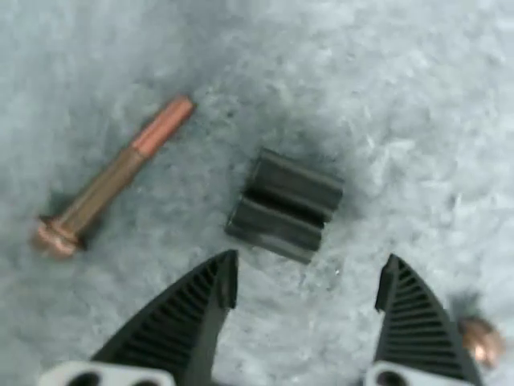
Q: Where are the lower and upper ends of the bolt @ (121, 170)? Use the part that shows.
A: (44, 252) and (189, 98)
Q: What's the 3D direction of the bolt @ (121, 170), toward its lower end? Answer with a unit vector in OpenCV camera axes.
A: (-0.62, 0.76, -0.20)
